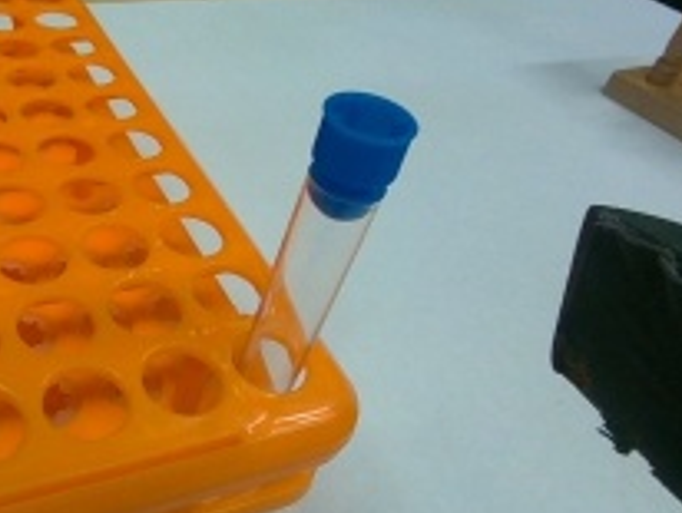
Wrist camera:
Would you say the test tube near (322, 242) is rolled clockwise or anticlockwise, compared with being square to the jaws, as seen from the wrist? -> Clockwise
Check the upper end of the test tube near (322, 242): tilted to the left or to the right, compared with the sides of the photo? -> Right
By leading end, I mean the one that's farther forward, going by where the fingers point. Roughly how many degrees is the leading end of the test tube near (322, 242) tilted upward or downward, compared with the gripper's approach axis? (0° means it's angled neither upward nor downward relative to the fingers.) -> Down by 67 degrees
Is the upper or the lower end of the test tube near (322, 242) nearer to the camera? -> Upper
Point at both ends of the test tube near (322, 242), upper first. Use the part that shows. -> (383, 97) and (262, 384)
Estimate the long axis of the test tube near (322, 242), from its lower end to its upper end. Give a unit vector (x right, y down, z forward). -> (0.31, -0.70, -0.64)
